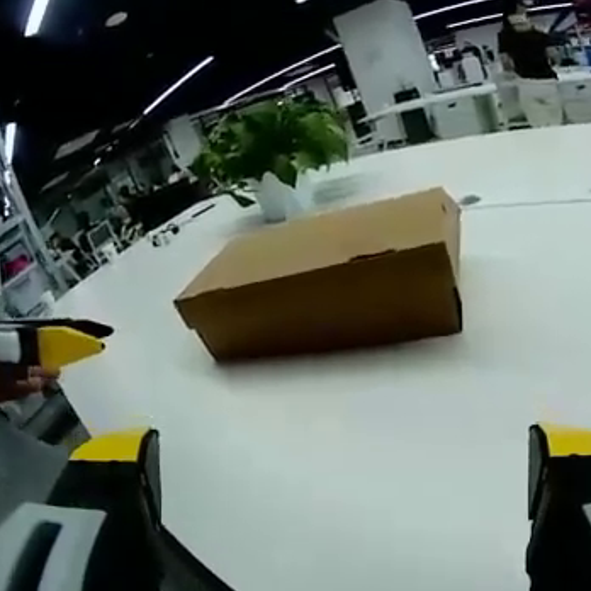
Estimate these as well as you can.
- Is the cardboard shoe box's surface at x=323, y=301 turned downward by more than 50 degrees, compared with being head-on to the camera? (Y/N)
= N
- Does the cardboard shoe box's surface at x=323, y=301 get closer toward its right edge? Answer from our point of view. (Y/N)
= Y
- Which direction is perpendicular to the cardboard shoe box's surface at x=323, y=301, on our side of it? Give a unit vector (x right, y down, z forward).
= (-0.32, 0.58, -0.75)
